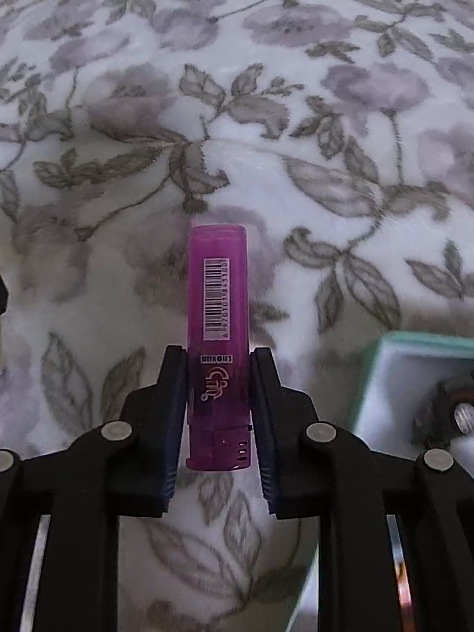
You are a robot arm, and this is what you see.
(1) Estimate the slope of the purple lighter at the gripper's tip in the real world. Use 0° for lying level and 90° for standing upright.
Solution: 3 deg
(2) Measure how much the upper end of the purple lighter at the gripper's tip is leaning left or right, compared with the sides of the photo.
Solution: 1 deg right
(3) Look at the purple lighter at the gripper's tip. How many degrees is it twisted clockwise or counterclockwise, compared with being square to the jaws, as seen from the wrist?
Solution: 1 deg clockwise
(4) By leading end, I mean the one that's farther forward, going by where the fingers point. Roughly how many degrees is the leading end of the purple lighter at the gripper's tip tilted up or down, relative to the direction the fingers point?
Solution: 58 deg up
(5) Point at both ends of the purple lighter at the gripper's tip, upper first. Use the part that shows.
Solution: (218,225) and (215,470)
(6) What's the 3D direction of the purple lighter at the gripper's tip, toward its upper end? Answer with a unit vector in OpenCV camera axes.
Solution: x=0.00, y=-0.99, z=0.15
